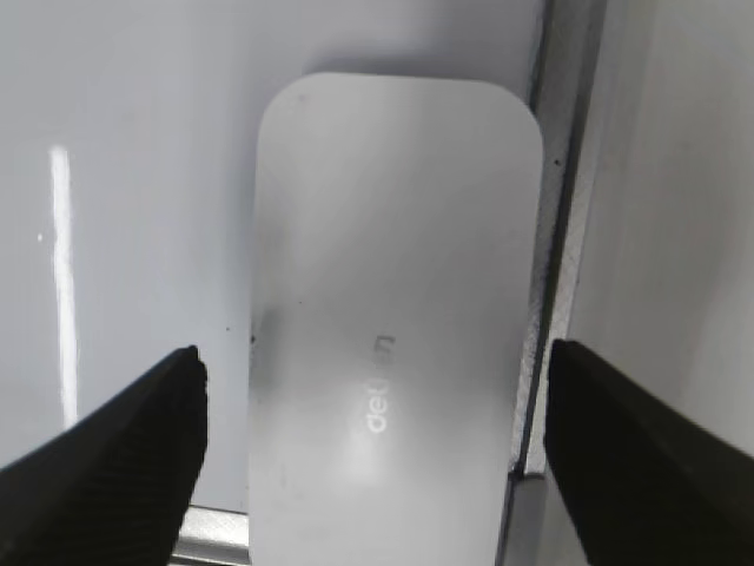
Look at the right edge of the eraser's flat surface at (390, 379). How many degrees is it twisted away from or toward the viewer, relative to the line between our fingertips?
3° toward
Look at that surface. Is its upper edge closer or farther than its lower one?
closer
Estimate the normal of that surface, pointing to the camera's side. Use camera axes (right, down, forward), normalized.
[-0.02, 0.20, -0.98]
